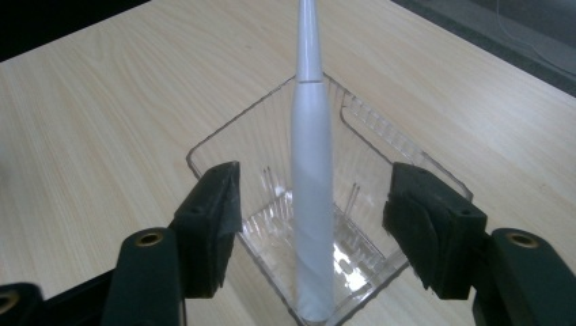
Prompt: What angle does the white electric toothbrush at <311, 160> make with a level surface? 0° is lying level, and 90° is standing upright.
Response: 38 degrees

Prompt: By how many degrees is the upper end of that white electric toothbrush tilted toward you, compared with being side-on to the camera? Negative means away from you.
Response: 7

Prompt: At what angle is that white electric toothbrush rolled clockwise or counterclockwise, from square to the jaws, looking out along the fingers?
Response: 2 degrees CCW

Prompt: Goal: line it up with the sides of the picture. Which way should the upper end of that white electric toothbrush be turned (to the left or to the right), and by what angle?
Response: turn it 2 degrees right

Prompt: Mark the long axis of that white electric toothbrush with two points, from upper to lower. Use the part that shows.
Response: <307, 0> and <315, 321>

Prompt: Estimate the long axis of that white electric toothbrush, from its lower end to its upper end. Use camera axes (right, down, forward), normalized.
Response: (-0.04, -0.99, -0.10)

